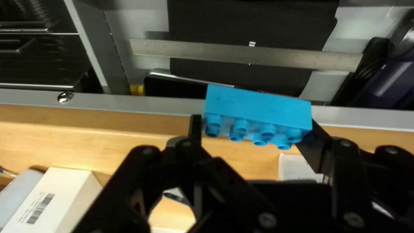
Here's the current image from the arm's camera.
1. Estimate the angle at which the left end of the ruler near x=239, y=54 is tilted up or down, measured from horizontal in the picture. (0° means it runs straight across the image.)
5° up
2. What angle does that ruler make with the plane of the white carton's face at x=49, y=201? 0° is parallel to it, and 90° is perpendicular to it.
2°
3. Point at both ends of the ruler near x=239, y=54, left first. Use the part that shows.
x=130, y=45 and x=360, y=64
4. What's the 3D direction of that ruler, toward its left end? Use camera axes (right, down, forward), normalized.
[-0.97, -0.13, 0.19]
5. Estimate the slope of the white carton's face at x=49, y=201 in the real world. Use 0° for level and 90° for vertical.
87°
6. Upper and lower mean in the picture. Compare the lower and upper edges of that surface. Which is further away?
the upper edge
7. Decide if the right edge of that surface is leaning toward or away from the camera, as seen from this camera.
toward the camera
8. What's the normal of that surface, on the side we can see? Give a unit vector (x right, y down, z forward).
[-0.07, -0.73, -0.68]
